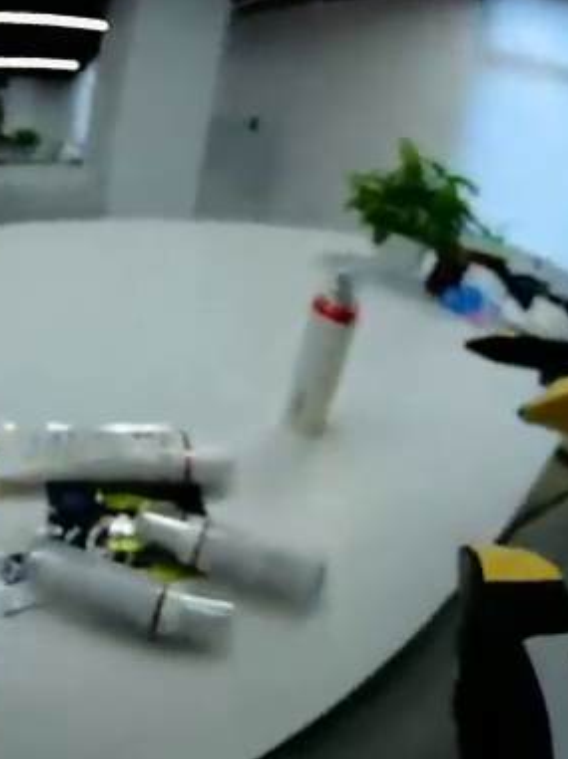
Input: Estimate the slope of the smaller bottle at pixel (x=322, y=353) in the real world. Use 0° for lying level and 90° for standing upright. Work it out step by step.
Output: Ends: upper (x=342, y=273); lower (x=299, y=433)
Axis, lower to upper (right, down, forward): x=0.22, y=-0.87, z=-0.43
Up: x=0.24, y=-0.84, z=-0.48
Result: 86°
